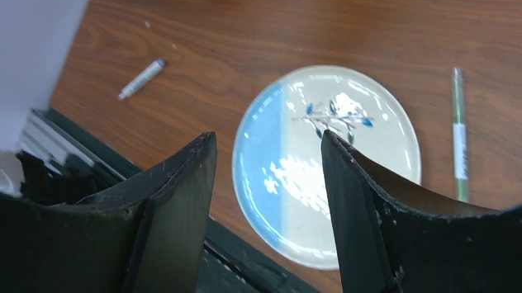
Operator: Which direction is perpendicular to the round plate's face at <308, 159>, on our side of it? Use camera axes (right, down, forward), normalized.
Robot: x=-0.52, y=-0.09, z=-0.85
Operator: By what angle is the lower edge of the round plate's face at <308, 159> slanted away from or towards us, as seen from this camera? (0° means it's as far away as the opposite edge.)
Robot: Towards us by 3°.
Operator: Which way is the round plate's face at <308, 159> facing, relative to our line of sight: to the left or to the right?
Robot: To the left.
